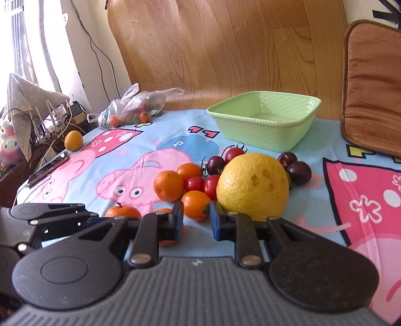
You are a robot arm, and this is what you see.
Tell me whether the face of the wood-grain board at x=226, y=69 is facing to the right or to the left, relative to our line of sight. Left
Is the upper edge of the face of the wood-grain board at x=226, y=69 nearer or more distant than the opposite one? Nearer
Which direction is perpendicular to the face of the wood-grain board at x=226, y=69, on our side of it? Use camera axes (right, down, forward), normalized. (-0.55, 0.60, -0.58)
